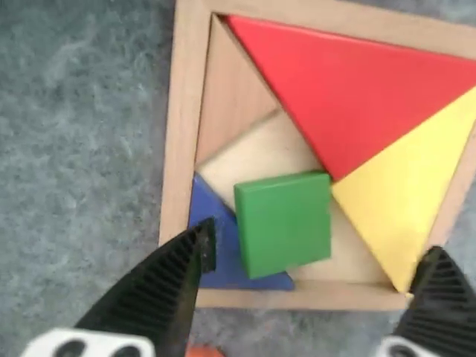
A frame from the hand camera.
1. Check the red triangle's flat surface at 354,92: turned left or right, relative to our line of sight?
Right
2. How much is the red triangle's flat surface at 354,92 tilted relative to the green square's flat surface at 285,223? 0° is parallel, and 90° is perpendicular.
5 deg
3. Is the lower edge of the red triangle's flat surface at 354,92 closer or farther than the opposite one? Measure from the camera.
Farther
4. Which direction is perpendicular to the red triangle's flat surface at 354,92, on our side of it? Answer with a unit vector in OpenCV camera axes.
(0.17, 0.35, -0.92)
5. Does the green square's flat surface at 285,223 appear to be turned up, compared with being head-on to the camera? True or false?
False
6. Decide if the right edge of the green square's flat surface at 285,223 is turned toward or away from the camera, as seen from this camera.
Away from the camera
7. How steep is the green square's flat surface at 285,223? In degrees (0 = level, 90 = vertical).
5 deg
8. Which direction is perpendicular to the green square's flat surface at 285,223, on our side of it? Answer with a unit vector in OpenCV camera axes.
(0.24, 0.28, -0.93)
